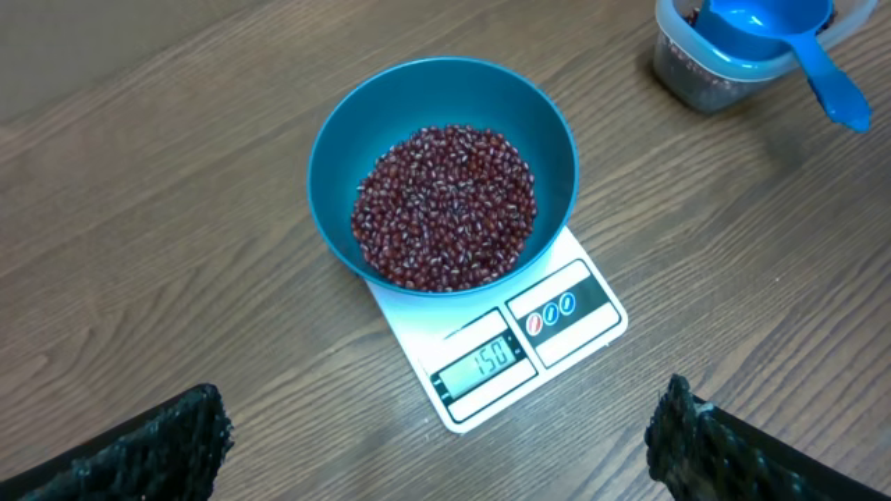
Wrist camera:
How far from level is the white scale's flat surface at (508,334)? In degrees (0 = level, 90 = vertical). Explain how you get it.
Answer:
Normal (right, down, forward): [-0.02, -0.28, -0.96]
Up: [-0.06, -0.36, -0.93]
Result: 5 degrees
